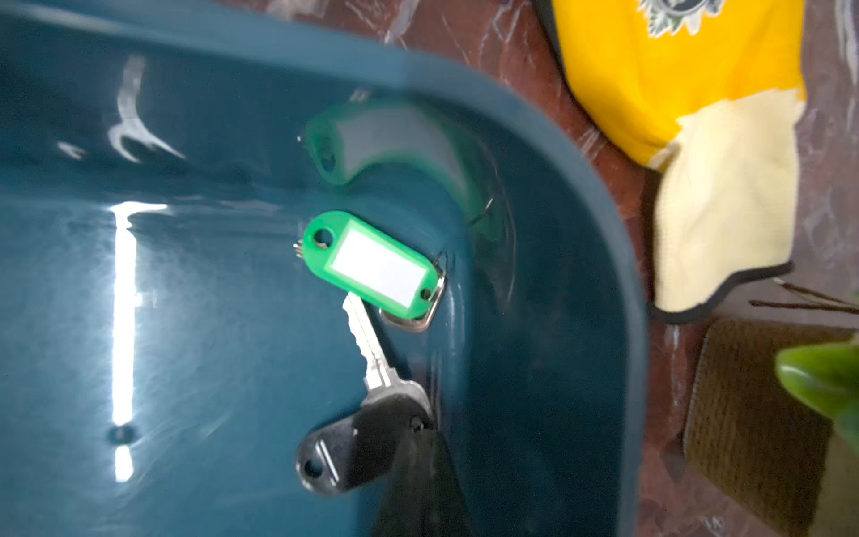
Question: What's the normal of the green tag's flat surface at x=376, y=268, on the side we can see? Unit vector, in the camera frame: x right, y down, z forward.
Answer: x=0.26, y=0.11, z=-0.96

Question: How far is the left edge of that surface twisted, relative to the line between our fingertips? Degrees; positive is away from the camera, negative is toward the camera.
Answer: -13

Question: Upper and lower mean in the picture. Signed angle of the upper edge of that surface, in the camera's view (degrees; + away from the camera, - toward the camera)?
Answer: -6

